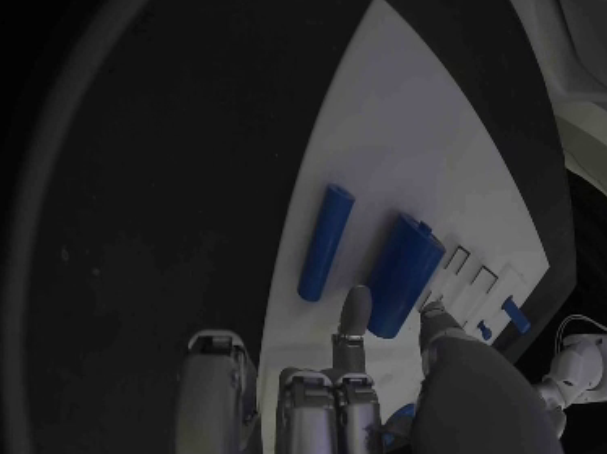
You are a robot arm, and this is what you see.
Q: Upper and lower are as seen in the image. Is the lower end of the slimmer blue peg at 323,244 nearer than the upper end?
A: nope
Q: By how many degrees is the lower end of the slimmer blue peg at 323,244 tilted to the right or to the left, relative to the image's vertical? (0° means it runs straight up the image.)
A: left by 18 degrees
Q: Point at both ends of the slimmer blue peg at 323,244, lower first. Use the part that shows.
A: 306,300 and 343,188
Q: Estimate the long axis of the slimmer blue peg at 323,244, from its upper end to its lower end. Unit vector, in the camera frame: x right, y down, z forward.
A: [-0.31, 0.89, 0.34]
